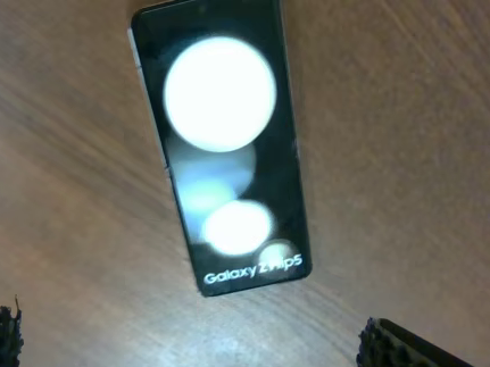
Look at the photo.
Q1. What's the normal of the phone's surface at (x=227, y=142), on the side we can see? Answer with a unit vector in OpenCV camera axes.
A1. [0.15, 0.29, -0.95]

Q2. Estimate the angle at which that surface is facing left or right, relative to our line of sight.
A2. right by 6°

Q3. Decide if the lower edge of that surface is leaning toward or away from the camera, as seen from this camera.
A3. away

